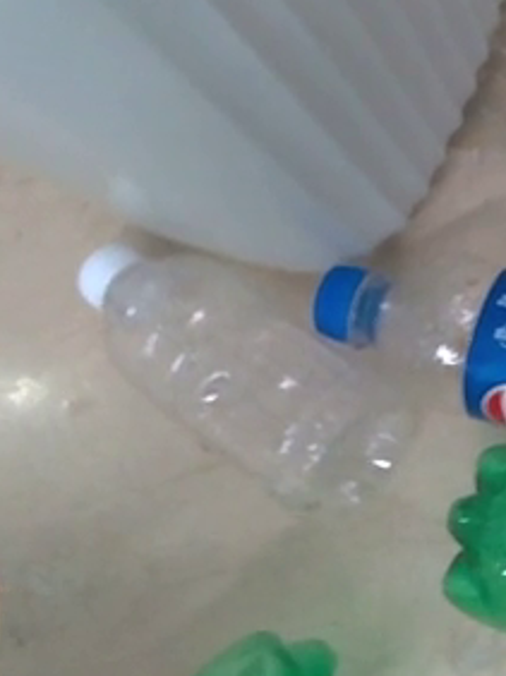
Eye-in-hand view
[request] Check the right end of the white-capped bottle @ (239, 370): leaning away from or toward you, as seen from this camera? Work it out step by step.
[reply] Ends: right (379, 485); left (94, 252)
Axis, left to right (right, down, forward): [0.64, 0.51, -0.58]
Result: Toward me.
